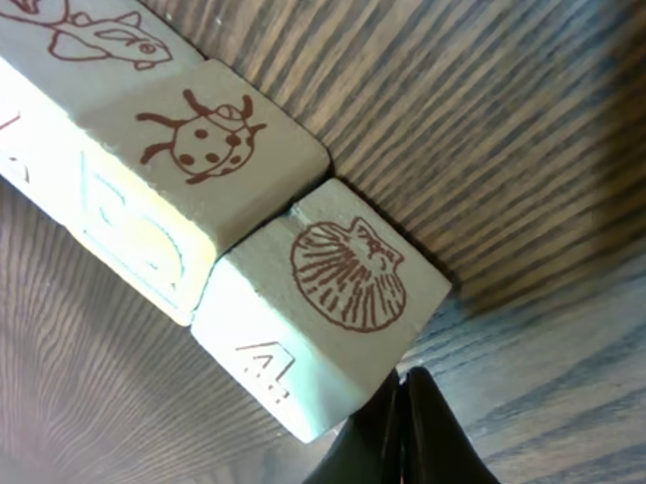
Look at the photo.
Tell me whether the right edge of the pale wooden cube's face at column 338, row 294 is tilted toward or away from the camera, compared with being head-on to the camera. away
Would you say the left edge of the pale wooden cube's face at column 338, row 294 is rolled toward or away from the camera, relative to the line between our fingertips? toward
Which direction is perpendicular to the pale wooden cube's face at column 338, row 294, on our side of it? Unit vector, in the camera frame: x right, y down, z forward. [0.31, -0.46, -0.83]
